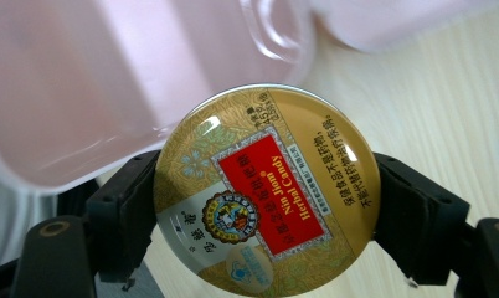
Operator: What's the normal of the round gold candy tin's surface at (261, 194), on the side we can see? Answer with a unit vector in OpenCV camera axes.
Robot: (-0.01, 0.21, -0.98)
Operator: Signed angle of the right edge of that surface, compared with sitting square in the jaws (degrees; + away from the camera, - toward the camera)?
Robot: -4
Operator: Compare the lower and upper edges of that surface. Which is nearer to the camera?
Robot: Upper
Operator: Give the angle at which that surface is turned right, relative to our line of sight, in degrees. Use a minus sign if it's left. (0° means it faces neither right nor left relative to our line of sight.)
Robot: 2
